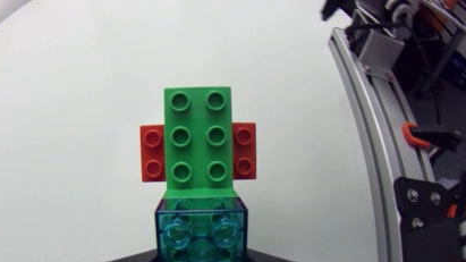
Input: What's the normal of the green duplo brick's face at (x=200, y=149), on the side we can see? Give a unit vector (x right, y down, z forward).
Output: [0.09, -0.14, -0.99]
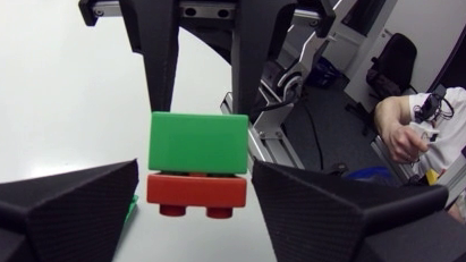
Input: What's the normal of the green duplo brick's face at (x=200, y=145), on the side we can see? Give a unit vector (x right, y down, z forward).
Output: [0.11, -0.06, -0.99]
